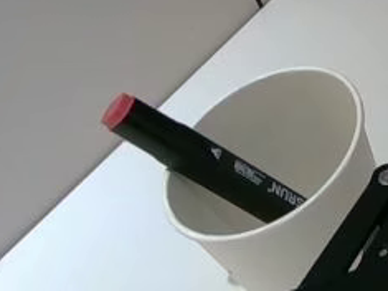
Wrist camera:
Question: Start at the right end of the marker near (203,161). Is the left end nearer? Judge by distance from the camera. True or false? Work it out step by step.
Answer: Ends: left (110,104); right (295,217)
Axis, right to left (right, down, forward): (-0.81, -0.53, -0.27)
Result: True

